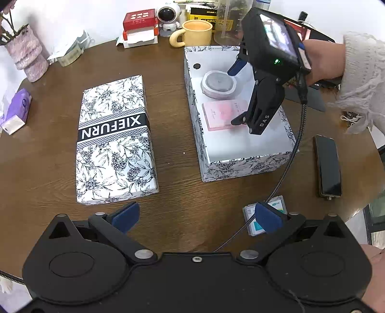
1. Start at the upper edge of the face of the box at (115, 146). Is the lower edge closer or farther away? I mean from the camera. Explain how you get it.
Normal (right, down, forward): [0.04, -0.40, -0.92]
Result: Closer.
